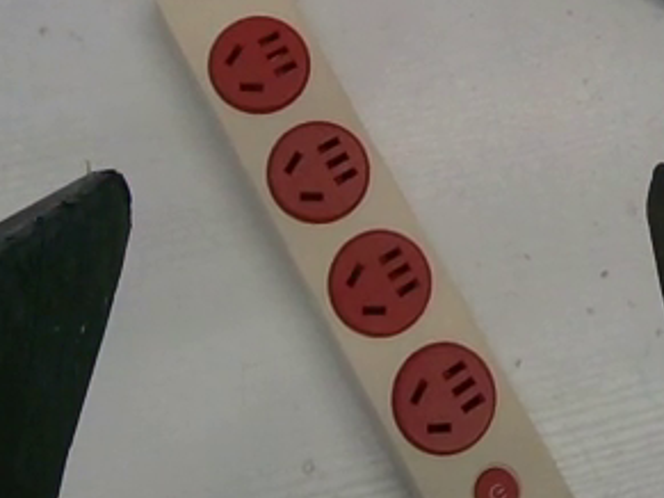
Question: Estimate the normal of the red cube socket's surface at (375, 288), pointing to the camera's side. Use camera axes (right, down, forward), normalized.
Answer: [0.14, -0.06, -0.99]

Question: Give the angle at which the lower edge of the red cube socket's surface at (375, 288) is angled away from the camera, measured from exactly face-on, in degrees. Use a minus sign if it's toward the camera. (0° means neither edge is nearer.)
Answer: -1

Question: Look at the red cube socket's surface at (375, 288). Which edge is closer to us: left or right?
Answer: left

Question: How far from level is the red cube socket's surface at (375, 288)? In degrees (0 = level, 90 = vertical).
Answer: 2 degrees

